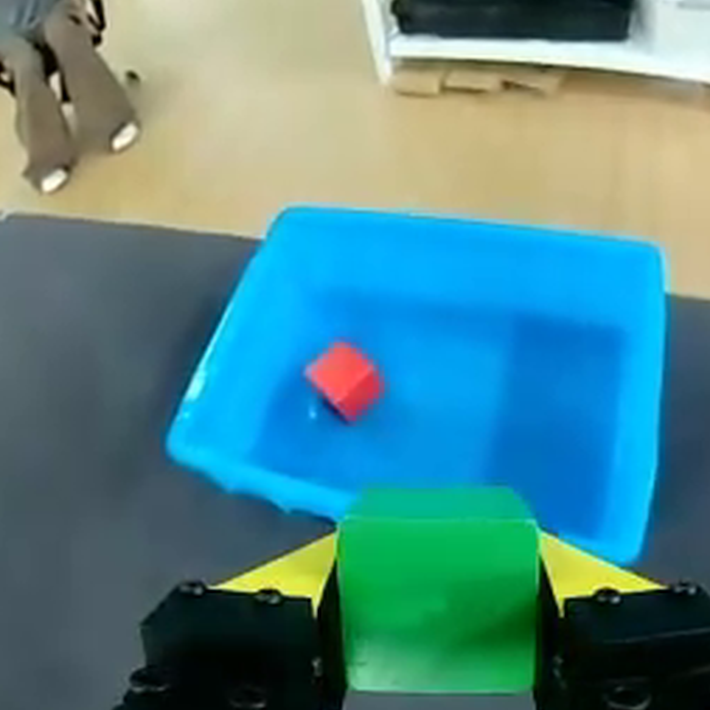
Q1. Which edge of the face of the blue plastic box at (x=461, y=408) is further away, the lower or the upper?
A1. the upper edge

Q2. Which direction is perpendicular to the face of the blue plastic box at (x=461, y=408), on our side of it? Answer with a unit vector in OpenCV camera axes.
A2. [-0.25, -0.49, -0.83]

